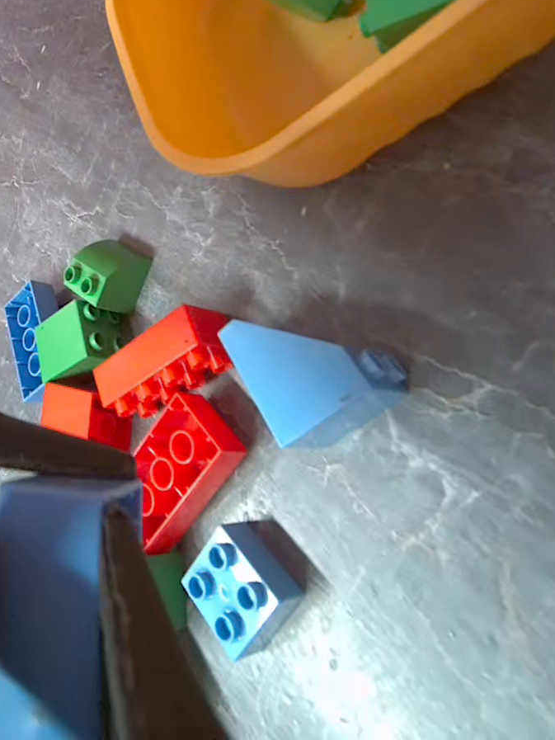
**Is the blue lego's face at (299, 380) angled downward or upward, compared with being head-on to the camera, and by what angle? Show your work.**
Normal (right, down, forward): [-0.49, -0.06, -0.87]
Result: upward by 3 deg

